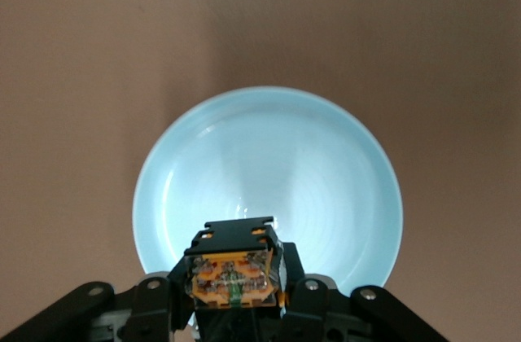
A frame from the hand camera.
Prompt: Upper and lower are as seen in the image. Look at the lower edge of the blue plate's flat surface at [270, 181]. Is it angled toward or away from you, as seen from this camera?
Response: away

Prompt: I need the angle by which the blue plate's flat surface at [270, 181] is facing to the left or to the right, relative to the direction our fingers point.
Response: 0°

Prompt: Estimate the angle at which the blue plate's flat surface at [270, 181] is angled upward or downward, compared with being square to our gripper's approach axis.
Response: down by 3°

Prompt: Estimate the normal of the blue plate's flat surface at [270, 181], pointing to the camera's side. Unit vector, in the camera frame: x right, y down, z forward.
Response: [-0.02, 0.20, -0.98]

